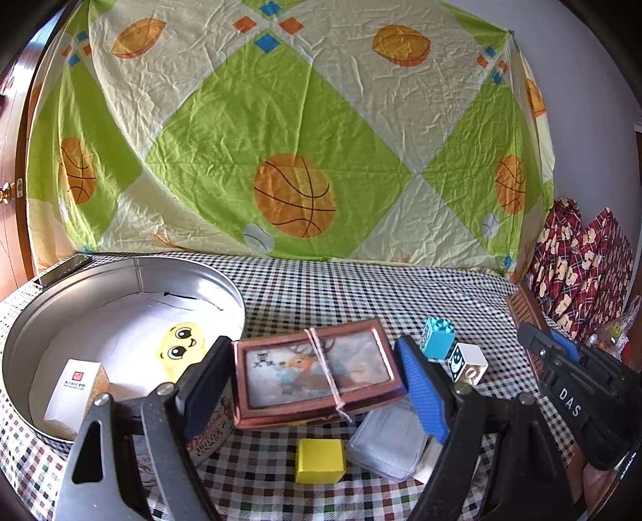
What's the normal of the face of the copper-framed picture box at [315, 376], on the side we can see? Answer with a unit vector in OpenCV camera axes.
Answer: x=0.05, y=-0.74, z=-0.67
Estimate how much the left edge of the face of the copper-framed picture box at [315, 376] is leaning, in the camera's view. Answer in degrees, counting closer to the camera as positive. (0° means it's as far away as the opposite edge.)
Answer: 2
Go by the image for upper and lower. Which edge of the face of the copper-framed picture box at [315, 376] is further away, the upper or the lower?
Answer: The upper edge.
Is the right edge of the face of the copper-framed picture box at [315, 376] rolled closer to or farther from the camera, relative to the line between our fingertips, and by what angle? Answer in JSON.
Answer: {"direction": "farther", "degrees": 1}
